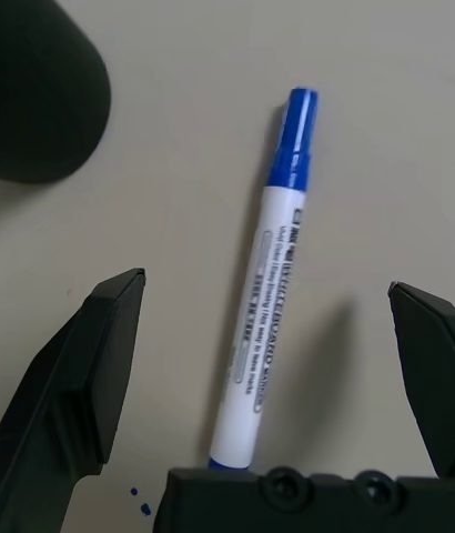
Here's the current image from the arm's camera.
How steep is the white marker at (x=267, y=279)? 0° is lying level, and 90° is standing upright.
0 degrees
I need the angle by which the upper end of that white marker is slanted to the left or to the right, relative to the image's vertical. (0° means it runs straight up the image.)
right by 11 degrees
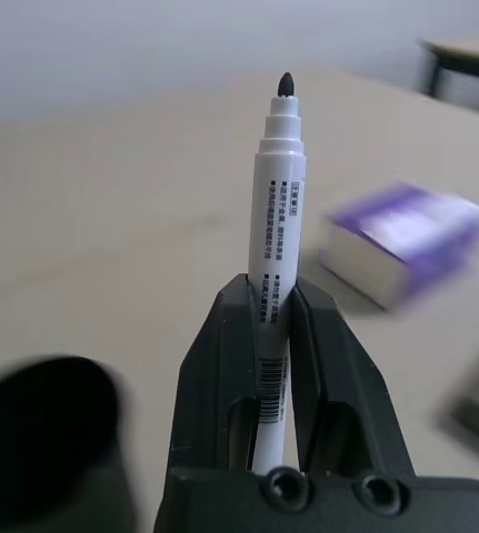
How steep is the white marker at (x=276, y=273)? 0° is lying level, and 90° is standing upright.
59 degrees
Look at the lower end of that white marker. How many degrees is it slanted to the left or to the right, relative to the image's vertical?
left by 1 degree
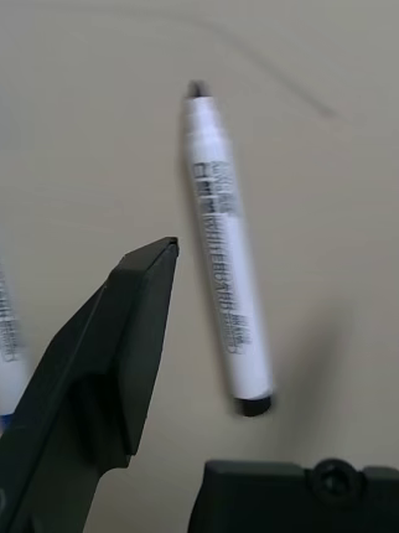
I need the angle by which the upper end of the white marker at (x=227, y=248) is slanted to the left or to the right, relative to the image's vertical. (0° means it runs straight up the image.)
left by 10 degrees
